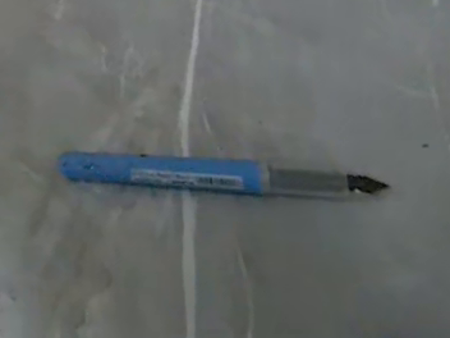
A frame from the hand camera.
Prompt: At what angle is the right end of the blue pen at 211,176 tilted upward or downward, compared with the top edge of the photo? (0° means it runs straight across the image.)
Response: Down by 4°

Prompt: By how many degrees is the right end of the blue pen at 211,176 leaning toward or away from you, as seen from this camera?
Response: 0°

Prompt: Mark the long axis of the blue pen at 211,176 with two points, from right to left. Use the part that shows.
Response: 386,188 and 59,165

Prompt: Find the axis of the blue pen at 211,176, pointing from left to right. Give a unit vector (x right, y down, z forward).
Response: [1.00, -0.02, 0.01]

